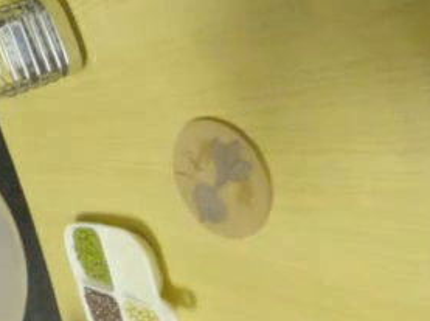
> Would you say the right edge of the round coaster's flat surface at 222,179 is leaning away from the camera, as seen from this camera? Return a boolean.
false
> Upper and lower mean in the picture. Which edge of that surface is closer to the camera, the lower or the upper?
upper
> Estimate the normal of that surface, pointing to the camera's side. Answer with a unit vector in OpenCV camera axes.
(-0.73, 0.30, -0.62)
